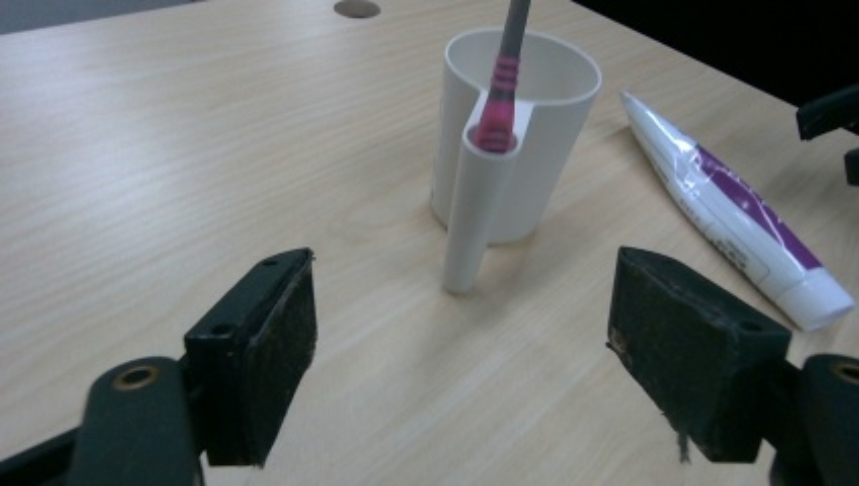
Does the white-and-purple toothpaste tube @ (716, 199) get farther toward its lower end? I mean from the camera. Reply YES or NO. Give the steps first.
Ends: lower (834, 322); upper (619, 97)
Axis, upper to lower (right, down, forward): x=0.32, y=0.77, z=-0.56
Result: NO
